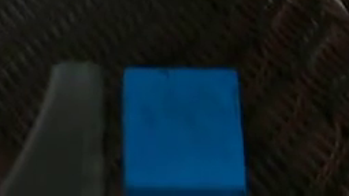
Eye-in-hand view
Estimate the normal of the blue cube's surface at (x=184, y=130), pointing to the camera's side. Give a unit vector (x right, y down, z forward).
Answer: [0.10, -0.22, -0.97]
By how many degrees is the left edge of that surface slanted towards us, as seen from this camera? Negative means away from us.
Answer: 6
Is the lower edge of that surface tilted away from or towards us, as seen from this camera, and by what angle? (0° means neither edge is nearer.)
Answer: 11° towards
